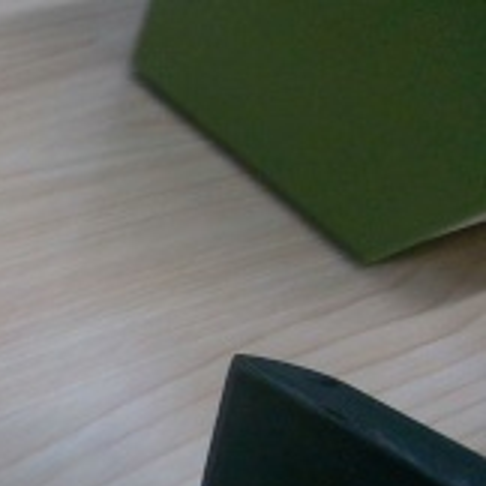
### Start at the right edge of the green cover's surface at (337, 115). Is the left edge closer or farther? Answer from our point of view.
farther

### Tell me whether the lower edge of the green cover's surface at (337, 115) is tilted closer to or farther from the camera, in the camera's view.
farther

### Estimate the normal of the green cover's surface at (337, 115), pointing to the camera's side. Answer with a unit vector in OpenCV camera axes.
x=-0.69, y=0.21, z=-0.69

